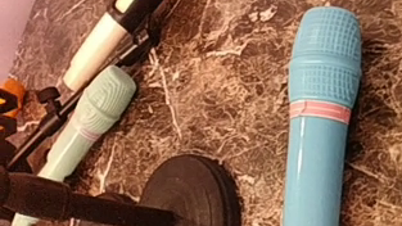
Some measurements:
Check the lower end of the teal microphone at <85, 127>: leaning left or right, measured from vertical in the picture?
Left

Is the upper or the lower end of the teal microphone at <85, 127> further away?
Lower

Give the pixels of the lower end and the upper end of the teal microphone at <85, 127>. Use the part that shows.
<47, 183> and <126, 73>

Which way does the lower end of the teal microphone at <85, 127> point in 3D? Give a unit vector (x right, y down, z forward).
x=-0.64, y=0.71, z=0.28

